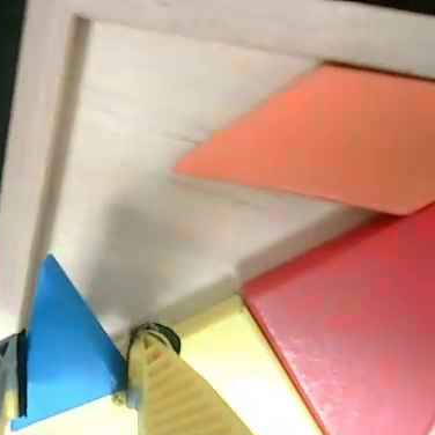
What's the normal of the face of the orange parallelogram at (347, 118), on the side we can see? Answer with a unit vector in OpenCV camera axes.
[-0.06, 0.32, -0.94]
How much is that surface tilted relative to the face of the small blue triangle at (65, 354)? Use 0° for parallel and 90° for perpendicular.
23°
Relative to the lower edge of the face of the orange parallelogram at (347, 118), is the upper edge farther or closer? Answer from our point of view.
closer
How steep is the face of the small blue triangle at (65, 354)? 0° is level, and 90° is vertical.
16°
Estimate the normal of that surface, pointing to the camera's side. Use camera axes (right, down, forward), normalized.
[0.21, 0.02, -0.98]
